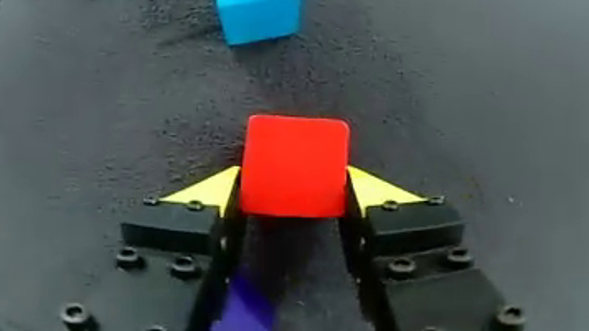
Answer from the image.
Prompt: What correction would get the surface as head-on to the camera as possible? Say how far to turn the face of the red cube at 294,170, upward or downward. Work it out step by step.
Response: Normal (right, down, forward): [0.05, -0.13, -0.99]
Result: turn it downward by 7 deg

